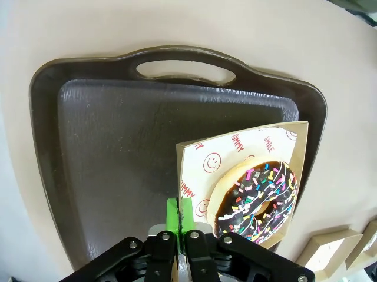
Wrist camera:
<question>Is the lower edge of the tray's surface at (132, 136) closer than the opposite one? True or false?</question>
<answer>False.</answer>
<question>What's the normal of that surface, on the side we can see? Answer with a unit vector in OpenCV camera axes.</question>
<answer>[0.09, 0.36, -0.93]</answer>
